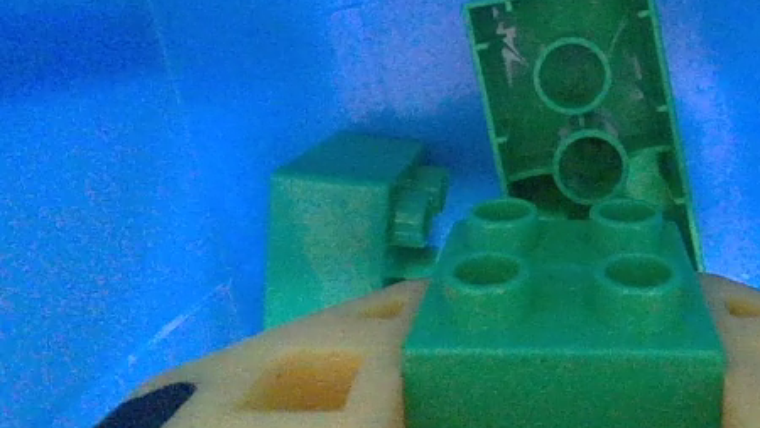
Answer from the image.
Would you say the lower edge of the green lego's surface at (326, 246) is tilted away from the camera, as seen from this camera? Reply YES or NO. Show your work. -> Normal (right, down, forward): (-0.25, 0.27, -0.93)
Result: YES
